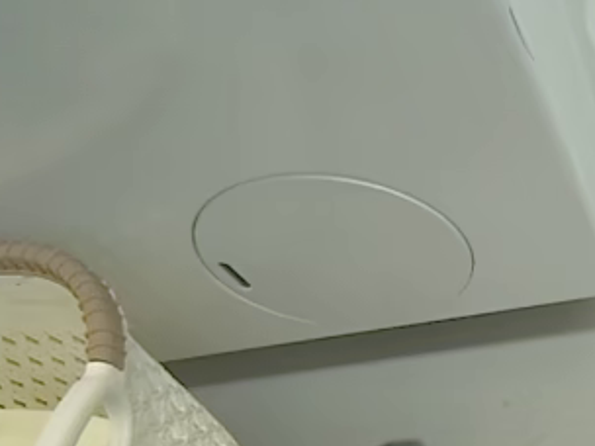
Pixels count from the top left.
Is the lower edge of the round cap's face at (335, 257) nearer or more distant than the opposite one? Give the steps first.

Normal (right, down, forward): (-0.14, 0.82, -0.55)
Result: more distant

